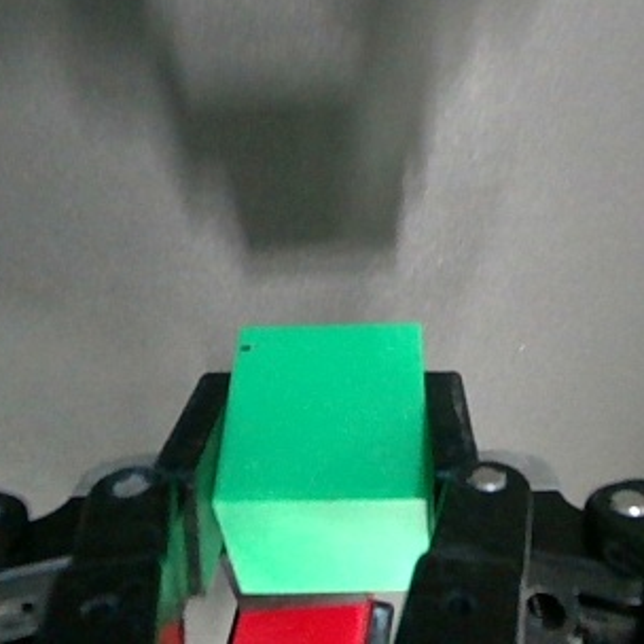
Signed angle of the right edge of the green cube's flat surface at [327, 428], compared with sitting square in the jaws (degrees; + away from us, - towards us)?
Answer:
0
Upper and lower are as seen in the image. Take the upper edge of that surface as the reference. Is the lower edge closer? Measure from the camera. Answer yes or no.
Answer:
Yes.
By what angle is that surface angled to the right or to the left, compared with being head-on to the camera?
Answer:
Left by 5 deg.
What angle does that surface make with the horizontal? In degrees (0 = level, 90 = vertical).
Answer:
90 deg.
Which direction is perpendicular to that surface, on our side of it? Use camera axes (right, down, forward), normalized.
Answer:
[-0.07, -0.65, -0.75]
